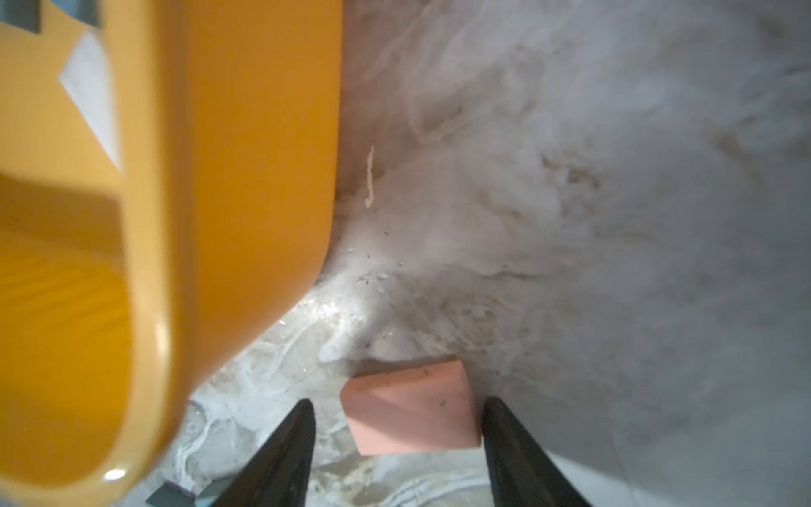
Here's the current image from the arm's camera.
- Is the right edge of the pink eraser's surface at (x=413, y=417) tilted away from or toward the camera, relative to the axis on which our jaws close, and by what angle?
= Toward the camera by 10°
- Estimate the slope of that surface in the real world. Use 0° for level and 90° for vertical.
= 5°
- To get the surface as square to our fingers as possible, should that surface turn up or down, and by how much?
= Turn it down by 14°
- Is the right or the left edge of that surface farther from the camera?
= The left edge
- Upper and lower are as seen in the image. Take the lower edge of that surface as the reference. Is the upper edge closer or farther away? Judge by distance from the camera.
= Closer
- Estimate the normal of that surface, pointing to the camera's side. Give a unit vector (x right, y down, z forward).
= x=-0.17, y=0.22, z=-0.96
